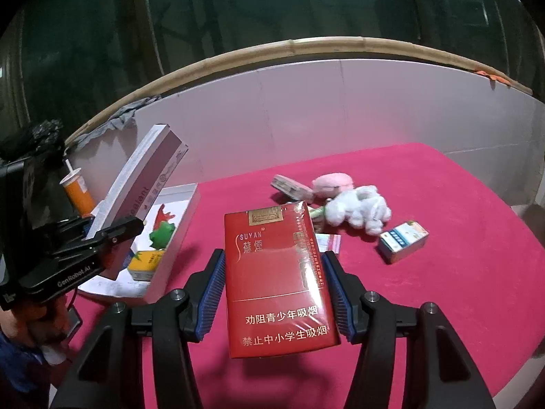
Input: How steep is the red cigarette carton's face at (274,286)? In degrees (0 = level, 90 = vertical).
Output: 17°
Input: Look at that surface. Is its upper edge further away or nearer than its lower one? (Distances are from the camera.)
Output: further away
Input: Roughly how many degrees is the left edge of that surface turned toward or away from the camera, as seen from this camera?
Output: 7° away from the camera
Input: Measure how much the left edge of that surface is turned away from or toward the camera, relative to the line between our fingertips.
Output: 7° away from the camera
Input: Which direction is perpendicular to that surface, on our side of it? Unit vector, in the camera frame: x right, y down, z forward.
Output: x=-0.12, y=-0.60, z=-0.79
